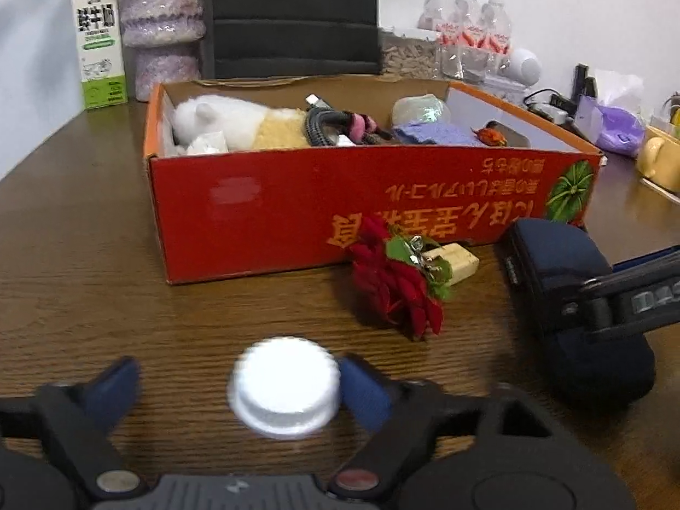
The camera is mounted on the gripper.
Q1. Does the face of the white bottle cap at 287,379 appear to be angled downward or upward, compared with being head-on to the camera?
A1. Up.

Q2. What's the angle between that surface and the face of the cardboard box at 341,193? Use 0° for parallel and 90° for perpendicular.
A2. 88°.

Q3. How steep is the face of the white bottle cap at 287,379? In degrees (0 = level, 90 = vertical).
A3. 7°.

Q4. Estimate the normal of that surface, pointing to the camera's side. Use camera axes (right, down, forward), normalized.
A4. [0.06, -0.76, -0.64]

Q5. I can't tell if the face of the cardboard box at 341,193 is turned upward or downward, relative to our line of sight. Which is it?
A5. Down.

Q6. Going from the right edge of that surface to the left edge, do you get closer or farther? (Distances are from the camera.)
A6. Closer.

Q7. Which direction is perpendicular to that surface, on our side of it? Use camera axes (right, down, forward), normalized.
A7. [0.34, 0.59, -0.73]

